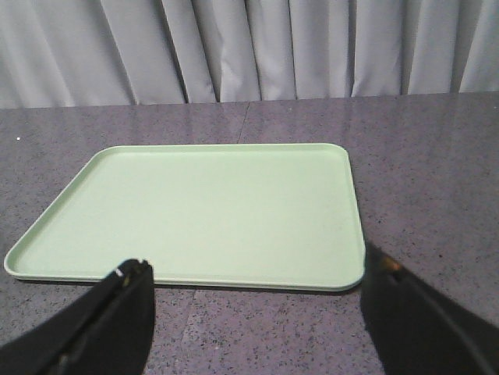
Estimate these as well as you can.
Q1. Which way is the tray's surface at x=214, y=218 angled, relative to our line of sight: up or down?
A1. Up.

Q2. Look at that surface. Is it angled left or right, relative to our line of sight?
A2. Left.

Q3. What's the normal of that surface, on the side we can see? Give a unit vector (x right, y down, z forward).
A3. [-0.08, -0.81, -0.57]

